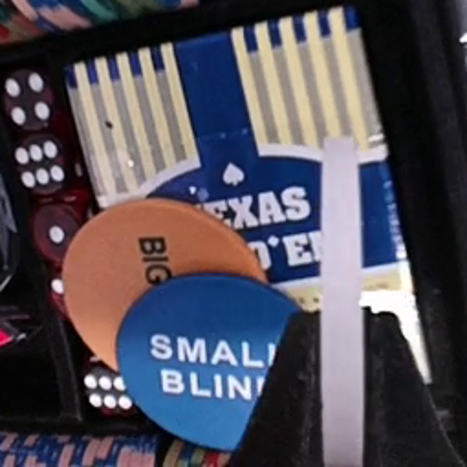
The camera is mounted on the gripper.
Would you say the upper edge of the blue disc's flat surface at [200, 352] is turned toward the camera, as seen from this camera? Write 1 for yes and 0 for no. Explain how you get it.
Normal (right, down, forward): [-0.15, 0.31, -0.94]
Result: 1

